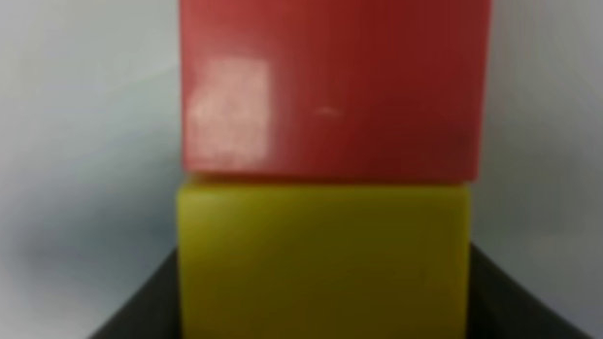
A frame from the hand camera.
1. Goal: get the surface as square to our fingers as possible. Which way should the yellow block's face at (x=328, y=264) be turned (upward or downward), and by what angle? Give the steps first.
Normal (right, down, forward): [-0.01, 0.24, -0.97]
Fingers: [-0.02, -0.47, 0.88]
Result: turn it down by 14°
